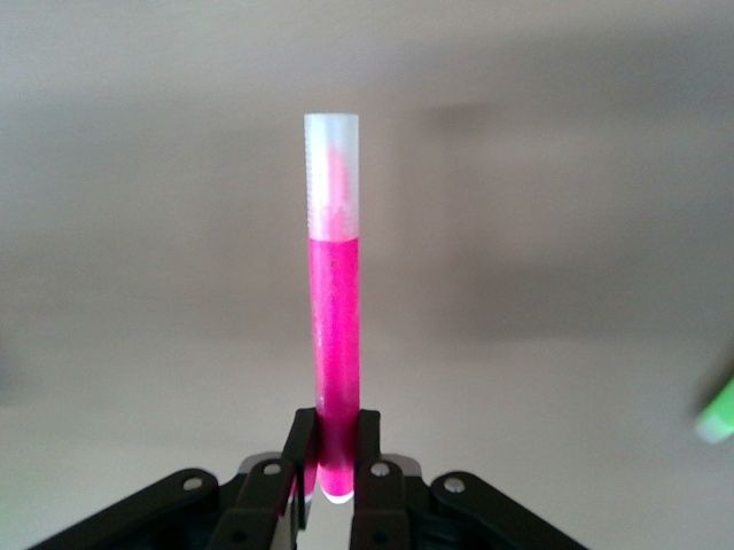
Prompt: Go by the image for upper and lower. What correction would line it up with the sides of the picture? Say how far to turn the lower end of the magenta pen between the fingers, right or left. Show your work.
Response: Ends: lower x=339, y=502; upper x=329, y=113
Result: turn it 1° left

